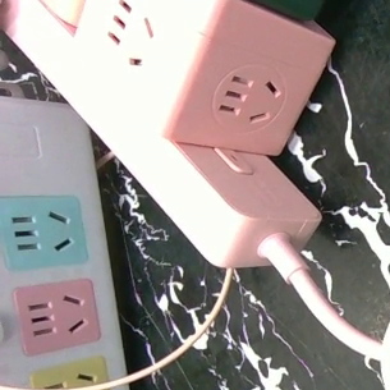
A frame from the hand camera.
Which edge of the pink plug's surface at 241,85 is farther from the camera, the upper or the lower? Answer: lower
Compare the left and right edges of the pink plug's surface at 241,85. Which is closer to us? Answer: left
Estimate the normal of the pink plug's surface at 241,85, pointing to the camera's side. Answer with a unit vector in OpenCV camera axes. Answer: x=0.44, y=0.55, z=-0.71
